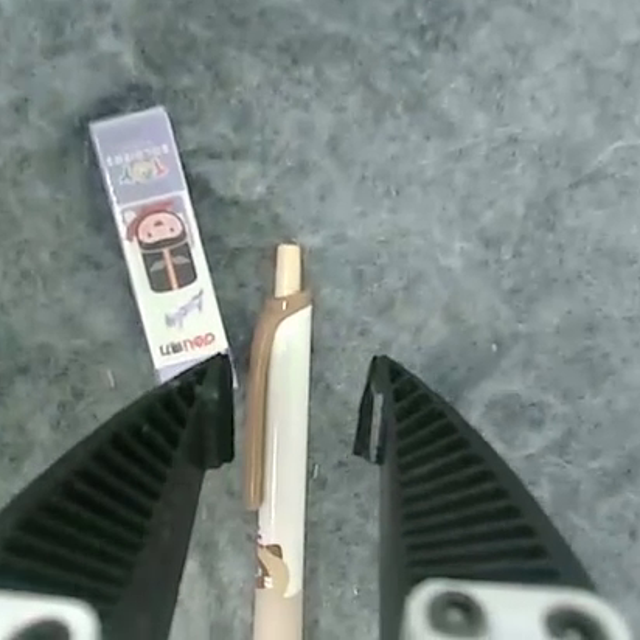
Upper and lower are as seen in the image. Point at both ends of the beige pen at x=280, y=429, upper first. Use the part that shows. x=285, y=244 and x=274, y=639
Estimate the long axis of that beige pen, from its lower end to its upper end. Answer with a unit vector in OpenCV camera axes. (0.03, -0.99, -0.12)
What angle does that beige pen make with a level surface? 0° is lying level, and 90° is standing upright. 0 deg
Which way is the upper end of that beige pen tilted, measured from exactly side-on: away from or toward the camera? toward the camera
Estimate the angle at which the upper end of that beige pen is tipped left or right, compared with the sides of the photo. right by 2 deg
